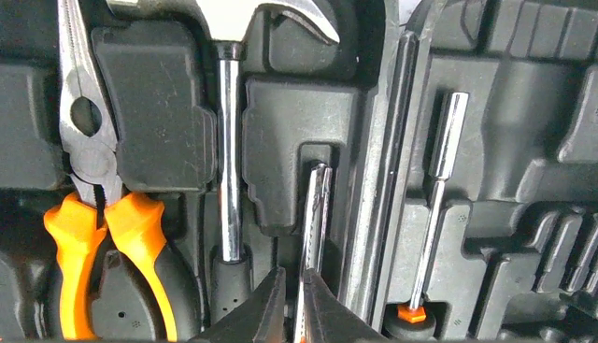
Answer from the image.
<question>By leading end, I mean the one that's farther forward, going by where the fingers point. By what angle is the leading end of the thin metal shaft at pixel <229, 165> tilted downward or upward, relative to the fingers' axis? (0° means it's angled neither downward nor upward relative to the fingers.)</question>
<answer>67° upward</answer>
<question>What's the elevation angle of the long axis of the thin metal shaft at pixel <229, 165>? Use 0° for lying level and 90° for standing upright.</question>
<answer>4°</answer>
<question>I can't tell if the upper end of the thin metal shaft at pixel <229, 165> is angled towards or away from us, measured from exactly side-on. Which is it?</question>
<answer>Towards us</answer>
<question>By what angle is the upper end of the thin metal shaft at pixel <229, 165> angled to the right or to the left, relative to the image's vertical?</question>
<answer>1° to the left</answer>
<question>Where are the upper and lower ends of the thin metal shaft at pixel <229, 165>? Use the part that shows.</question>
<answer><227, 59> and <231, 262></answer>
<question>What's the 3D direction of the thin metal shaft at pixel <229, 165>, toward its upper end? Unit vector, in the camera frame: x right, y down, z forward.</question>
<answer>x=0.07, y=-0.95, z=-0.31</answer>
